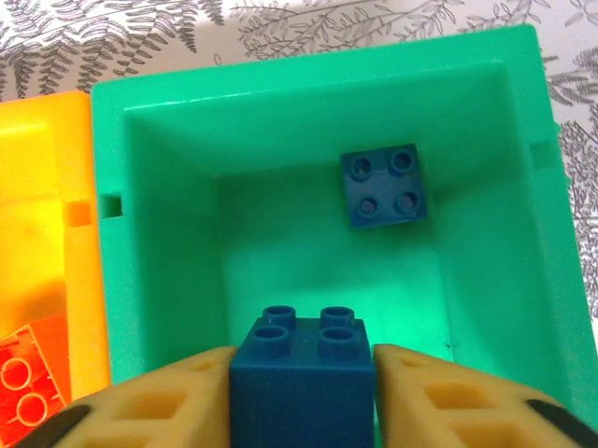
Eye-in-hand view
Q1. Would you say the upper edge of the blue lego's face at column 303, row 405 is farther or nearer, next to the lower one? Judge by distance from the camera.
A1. nearer

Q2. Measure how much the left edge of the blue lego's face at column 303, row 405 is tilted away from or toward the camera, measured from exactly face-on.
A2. away by 4°

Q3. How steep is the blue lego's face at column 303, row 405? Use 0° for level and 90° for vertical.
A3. 11°

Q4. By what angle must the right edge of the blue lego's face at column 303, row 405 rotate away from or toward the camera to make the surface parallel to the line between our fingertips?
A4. turn it away from the camera by 4°

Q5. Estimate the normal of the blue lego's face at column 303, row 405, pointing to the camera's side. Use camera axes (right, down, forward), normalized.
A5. x=-0.08, y=0.09, z=-0.99

